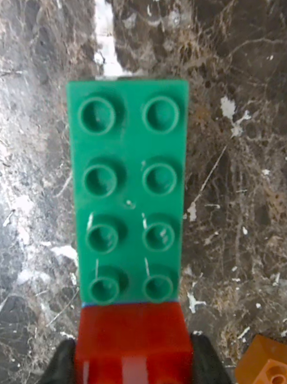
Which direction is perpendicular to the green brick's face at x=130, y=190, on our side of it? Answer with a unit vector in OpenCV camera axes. x=0.11, y=0.31, z=-0.94
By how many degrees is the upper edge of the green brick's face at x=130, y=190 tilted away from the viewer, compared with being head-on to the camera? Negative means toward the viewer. -18
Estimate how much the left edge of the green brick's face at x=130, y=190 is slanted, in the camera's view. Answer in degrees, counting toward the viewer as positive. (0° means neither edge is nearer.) 4
